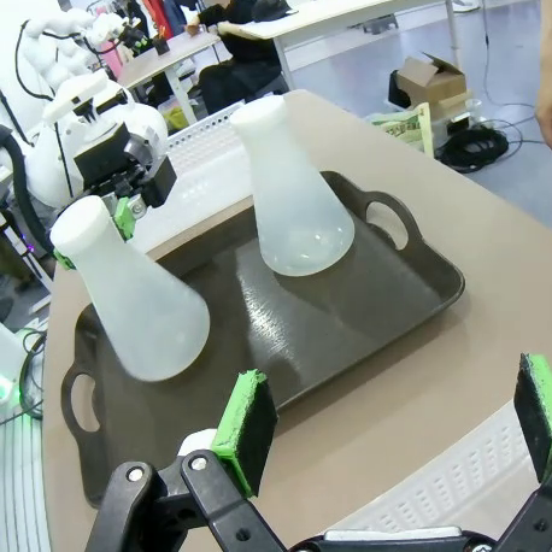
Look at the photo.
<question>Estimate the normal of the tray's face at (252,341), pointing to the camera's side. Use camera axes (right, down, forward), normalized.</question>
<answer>x=-0.37, y=-0.69, z=-0.62</answer>
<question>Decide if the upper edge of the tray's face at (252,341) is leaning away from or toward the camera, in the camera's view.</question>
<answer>Away</answer>
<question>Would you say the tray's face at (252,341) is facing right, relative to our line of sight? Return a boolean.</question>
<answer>False</answer>
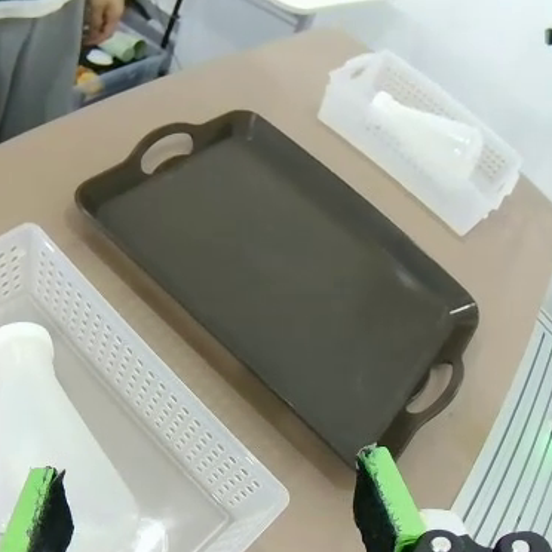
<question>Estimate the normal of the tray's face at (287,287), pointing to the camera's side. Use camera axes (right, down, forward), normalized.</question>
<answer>x=0.37, y=-0.57, z=-0.74</answer>
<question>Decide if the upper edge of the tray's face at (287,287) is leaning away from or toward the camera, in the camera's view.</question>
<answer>Away</answer>
